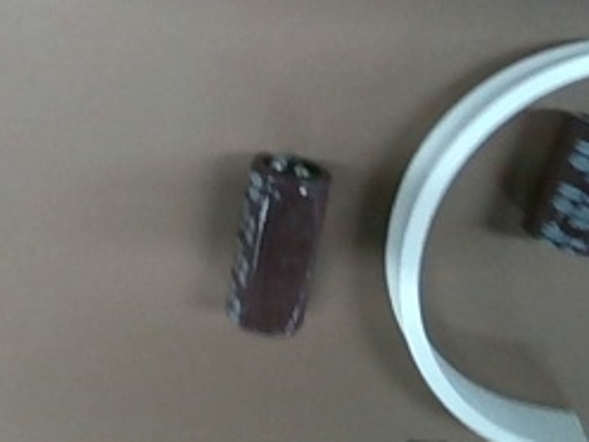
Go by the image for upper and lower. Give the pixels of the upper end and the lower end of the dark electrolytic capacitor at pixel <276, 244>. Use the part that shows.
<295, 156> and <258, 332>
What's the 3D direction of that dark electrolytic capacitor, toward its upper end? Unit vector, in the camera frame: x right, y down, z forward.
(0.20, -0.92, -0.34)
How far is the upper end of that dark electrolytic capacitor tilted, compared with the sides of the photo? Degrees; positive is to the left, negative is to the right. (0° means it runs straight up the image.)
-12
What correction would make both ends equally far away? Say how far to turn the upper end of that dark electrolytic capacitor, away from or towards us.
Turn it 22° away from us.
